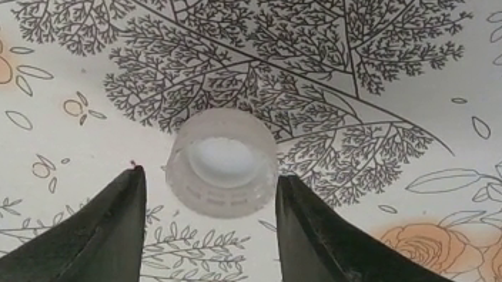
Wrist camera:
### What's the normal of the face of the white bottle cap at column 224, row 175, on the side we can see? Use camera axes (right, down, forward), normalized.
(0.01, 0.42, -0.91)

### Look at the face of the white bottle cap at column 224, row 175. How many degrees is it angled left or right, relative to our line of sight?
2 degrees left

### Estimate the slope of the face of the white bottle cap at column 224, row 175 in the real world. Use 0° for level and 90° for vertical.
12 degrees

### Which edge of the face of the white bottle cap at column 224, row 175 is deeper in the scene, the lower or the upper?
the lower edge

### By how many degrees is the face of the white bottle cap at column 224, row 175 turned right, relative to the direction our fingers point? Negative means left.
-3

